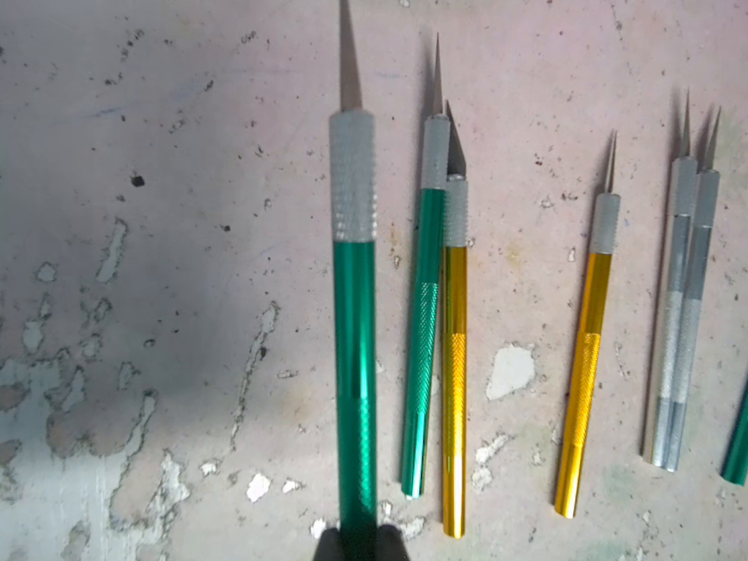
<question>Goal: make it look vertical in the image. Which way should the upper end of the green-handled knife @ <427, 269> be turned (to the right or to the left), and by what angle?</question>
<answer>turn it left by 4°</answer>
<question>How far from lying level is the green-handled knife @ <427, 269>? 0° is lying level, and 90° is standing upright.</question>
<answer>2°</answer>
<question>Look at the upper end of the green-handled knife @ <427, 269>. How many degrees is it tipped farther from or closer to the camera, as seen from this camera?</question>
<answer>closer by 8°</answer>
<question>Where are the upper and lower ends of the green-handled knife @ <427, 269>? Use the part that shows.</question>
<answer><443, 39> and <410, 497></answer>
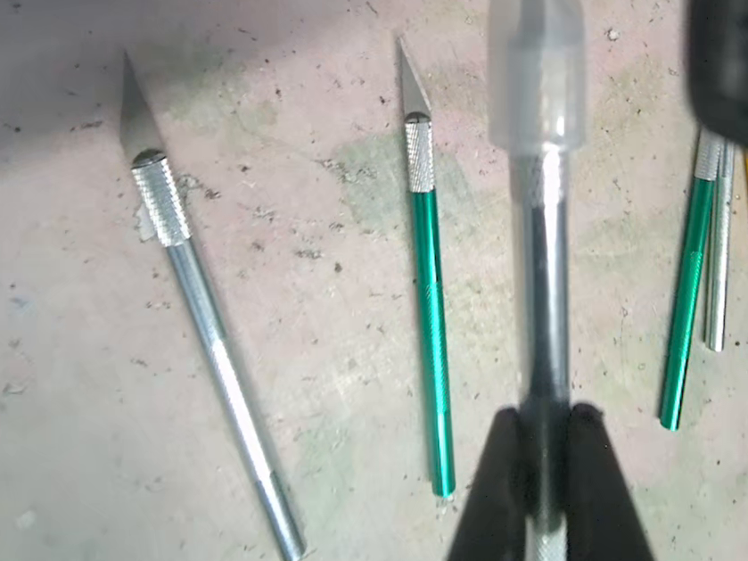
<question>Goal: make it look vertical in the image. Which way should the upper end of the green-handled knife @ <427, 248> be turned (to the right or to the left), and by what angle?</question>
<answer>turn it right by 4°</answer>
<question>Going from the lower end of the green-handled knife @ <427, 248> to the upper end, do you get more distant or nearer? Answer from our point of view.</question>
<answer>nearer</answer>
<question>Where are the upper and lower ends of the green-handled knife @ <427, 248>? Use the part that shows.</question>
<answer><411, 37> and <445, 496></answer>
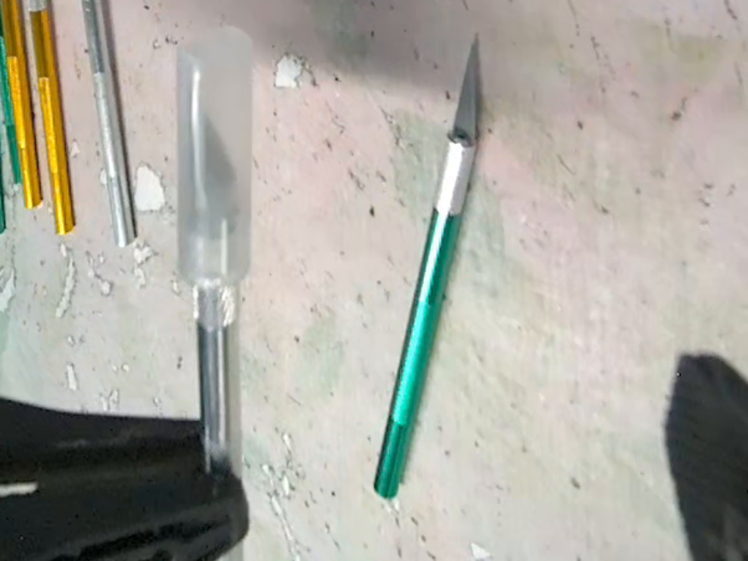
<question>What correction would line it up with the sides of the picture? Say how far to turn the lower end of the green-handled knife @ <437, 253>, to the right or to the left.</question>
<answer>turn it right by 12°</answer>
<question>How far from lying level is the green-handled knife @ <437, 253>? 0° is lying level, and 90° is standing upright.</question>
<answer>1°</answer>
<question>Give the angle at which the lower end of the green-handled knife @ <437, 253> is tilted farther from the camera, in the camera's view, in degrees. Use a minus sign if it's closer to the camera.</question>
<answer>36</answer>
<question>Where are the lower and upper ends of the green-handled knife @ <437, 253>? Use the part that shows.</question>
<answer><385, 498> and <483, 41></answer>
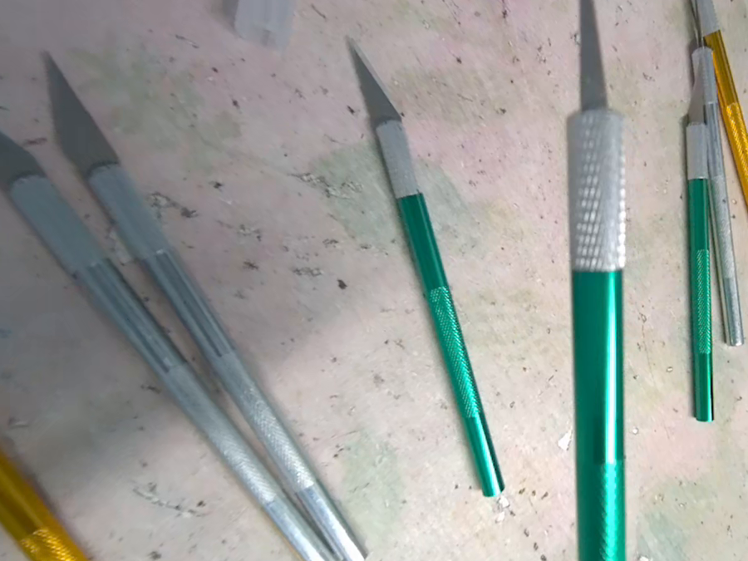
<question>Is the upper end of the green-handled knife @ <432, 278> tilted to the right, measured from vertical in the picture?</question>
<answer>no</answer>
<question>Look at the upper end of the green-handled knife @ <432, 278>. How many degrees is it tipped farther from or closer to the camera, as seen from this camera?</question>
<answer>closer by 5°</answer>
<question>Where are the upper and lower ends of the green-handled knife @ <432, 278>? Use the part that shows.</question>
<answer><361, 37> and <496, 496></answer>
